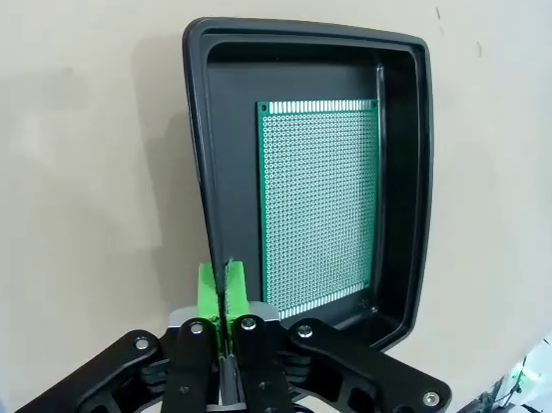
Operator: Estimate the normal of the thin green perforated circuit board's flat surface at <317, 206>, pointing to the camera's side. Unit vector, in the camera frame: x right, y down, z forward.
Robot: (0.46, 0.24, -0.86)
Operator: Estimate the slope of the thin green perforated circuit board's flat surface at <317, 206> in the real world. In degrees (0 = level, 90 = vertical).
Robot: 3 degrees
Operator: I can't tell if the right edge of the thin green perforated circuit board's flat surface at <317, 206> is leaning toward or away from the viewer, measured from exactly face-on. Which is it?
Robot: Away from the viewer
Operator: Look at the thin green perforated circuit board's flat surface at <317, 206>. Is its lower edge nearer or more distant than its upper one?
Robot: More distant
